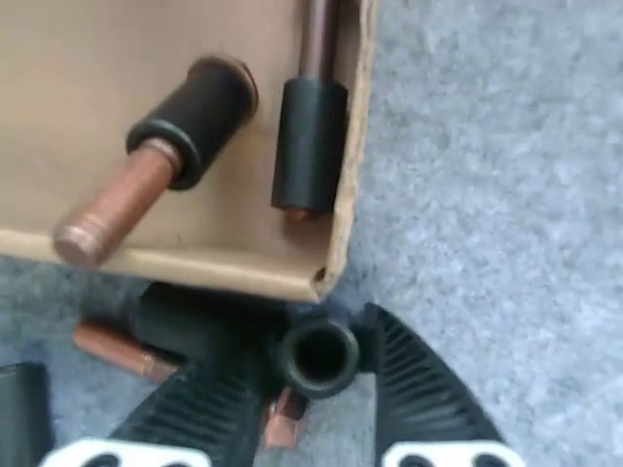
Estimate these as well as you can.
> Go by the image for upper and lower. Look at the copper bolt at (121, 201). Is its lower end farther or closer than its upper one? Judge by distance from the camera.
closer
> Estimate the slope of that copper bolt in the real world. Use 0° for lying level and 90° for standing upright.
42°
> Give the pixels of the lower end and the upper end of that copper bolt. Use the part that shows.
(69, 263) and (169, 144)
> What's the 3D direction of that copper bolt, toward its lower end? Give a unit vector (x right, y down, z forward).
[-0.26, 0.71, -0.66]
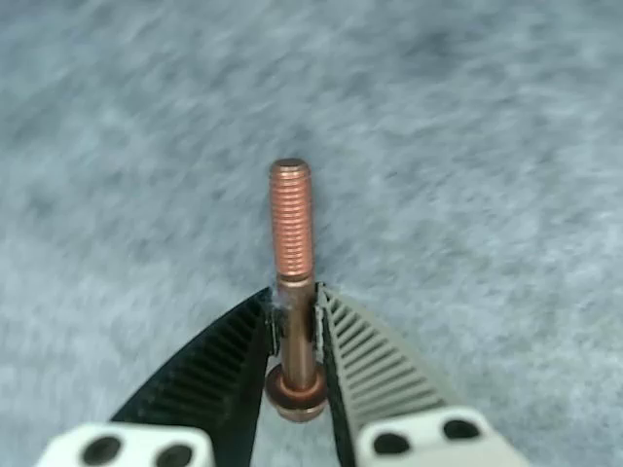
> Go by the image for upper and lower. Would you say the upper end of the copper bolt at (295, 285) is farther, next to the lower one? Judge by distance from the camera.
no
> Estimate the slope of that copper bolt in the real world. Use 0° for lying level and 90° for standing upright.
11°
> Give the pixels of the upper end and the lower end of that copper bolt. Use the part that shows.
(290, 158) and (302, 421)
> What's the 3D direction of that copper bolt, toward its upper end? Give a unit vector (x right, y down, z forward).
[-0.03, -0.95, -0.32]
